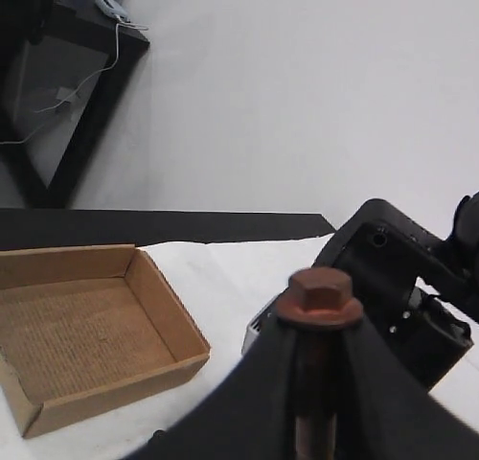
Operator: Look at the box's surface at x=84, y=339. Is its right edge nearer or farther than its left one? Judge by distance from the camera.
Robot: Farther.
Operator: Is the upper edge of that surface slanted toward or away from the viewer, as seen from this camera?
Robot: Away.
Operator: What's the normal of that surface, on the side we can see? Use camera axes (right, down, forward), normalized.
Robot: [0.47, -0.75, -0.47]
